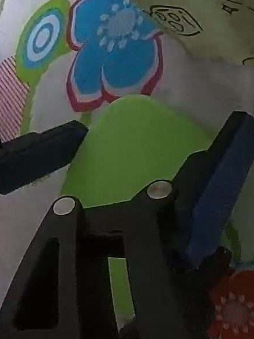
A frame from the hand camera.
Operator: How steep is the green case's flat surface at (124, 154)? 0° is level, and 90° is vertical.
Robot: 3°
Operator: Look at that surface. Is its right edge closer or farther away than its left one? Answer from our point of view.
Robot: closer
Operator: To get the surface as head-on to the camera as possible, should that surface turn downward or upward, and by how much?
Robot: turn it down by 9°
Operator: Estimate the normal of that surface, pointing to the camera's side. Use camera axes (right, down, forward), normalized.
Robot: [-0.57, -0.09, -0.82]
